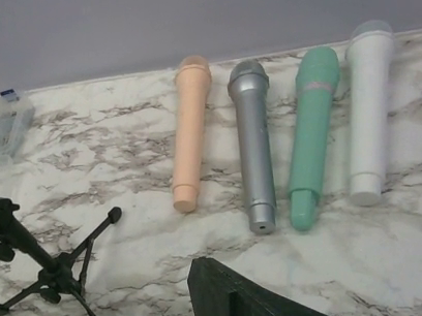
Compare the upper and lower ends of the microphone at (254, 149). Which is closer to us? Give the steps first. Ends: lower (262, 234); upper (246, 60)
Axis, upper to lower (right, down, forward): (0.03, 0.79, -0.61)
Result: Lower.
